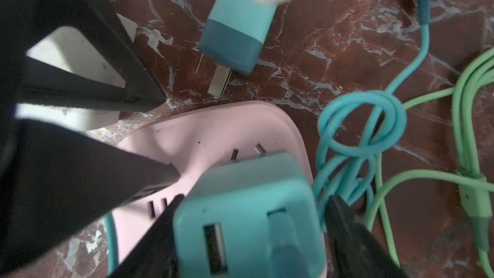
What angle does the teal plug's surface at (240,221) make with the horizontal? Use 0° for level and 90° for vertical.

10 deg

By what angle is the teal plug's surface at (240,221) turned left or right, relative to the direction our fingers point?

right by 3 deg

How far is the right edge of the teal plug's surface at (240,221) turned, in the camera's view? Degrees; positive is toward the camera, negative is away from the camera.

0

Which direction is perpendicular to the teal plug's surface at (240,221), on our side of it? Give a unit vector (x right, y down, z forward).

(0.02, 0.06, -1.00)

